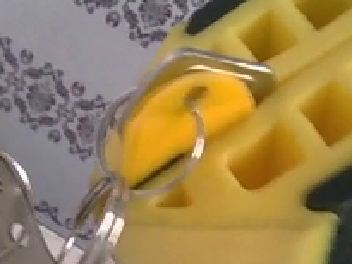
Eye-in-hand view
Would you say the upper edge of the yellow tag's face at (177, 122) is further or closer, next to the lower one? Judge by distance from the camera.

Closer.

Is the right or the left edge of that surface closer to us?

The left edge.

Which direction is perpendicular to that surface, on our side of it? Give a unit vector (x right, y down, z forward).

(0.34, 0.54, -0.77)

